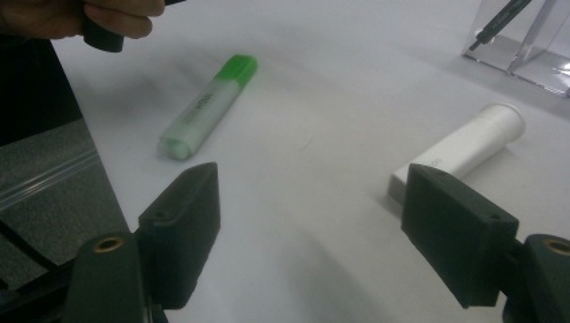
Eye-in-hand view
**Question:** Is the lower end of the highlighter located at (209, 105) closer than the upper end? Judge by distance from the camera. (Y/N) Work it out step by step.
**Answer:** Ends: lower (168, 158); upper (249, 54)
Axis, upper to lower (right, down, forward): (-0.31, 0.72, -0.63)
Result: Y

